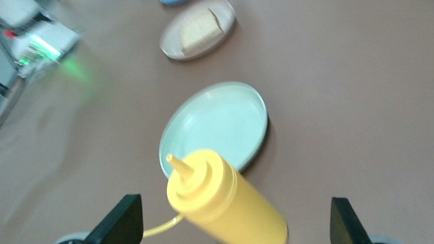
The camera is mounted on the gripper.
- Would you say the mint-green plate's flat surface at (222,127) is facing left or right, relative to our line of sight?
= Left
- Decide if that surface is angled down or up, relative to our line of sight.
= Up
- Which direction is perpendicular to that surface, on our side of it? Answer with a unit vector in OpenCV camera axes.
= x=-0.50, y=-0.56, z=-0.66
